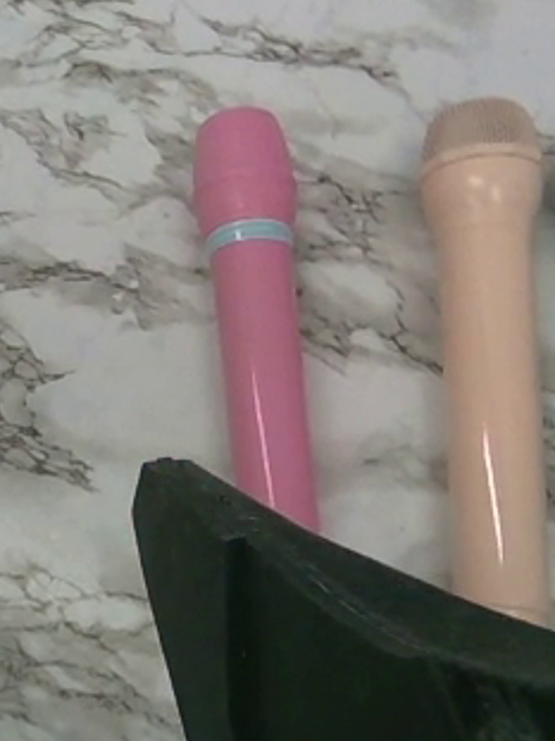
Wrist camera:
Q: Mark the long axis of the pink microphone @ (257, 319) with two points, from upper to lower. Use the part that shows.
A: (235, 107) and (278, 531)
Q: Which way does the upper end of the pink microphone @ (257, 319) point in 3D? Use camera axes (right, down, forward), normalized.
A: (-0.09, -0.95, 0.30)
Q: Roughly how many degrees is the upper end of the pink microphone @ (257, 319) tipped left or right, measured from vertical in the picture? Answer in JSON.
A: {"direction": "left", "degrees": 6}
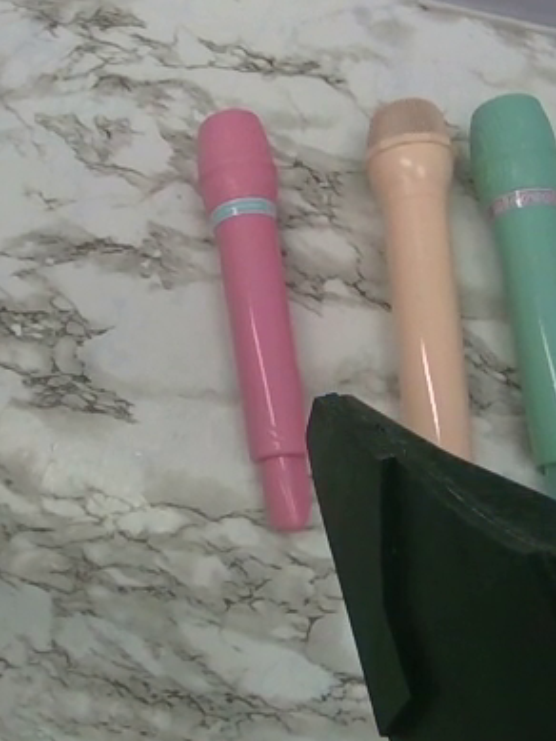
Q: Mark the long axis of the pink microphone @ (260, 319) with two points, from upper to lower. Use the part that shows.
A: (227, 110) and (292, 530)
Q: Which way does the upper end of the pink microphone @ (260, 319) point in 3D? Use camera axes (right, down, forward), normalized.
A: (-0.15, -0.97, 0.21)
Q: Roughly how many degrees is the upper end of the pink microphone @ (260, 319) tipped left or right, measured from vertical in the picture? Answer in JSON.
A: {"direction": "left", "degrees": 9}
